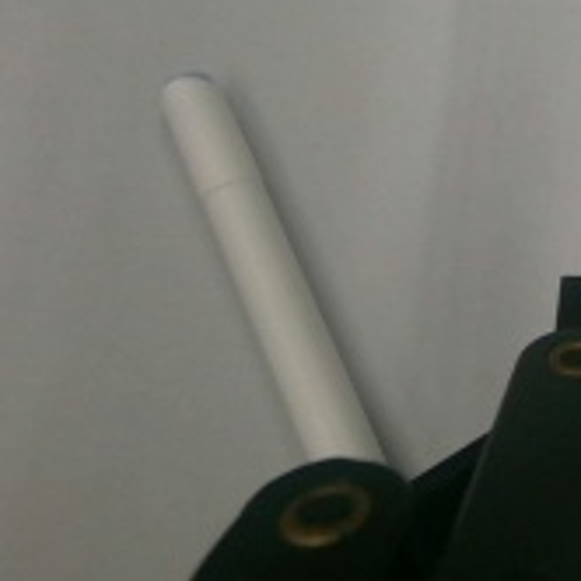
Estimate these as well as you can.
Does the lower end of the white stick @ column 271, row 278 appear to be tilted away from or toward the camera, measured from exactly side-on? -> toward
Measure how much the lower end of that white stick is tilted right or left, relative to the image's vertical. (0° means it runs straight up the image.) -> right by 23°
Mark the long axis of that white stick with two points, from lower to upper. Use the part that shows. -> column 353, row 476 and column 187, row 75
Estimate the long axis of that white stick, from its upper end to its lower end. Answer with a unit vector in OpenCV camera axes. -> [0.36, 0.86, -0.37]
